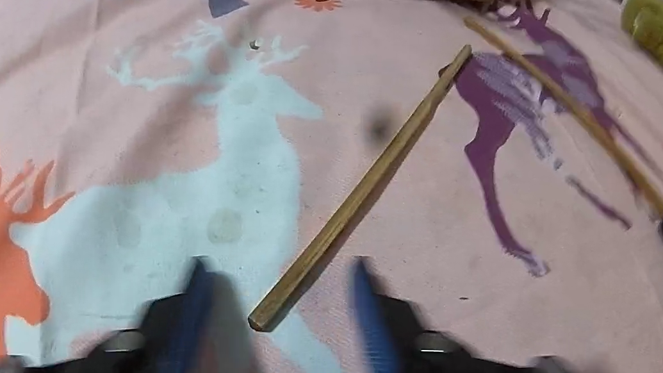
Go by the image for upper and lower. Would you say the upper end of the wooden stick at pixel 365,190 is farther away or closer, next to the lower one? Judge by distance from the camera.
farther away
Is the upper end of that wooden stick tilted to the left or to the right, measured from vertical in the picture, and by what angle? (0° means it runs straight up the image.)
to the right by 38 deg
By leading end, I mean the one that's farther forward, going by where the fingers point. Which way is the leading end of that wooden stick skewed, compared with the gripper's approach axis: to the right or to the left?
to the right
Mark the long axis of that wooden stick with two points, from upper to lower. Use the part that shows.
469,46 and 251,327
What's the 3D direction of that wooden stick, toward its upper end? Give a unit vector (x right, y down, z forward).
[0.55, -0.64, 0.54]
